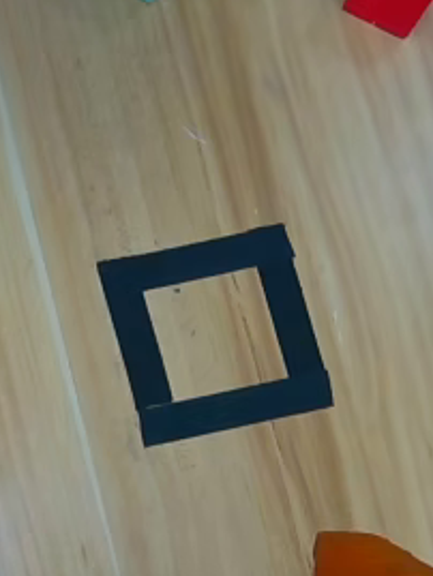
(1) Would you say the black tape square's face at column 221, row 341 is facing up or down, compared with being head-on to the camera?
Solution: up
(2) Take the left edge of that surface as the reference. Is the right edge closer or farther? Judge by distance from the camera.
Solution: farther
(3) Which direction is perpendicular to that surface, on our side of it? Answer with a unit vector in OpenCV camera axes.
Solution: [0.21, -0.36, -0.91]
